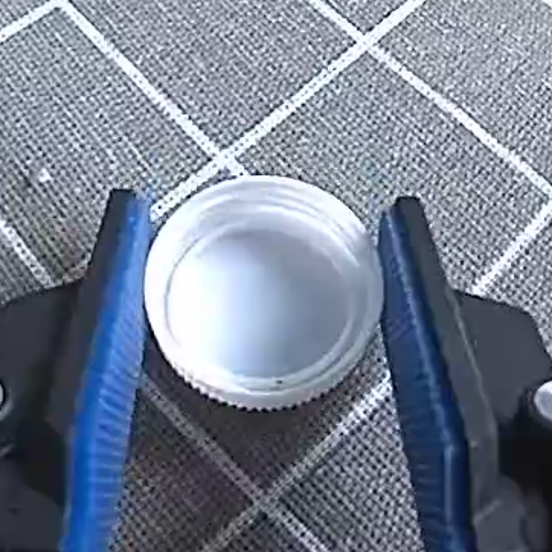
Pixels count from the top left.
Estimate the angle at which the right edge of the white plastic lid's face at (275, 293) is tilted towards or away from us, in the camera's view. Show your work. Normal (right, down, forward): x=-0.01, y=-0.08, z=-1.00
Result: 1 deg towards
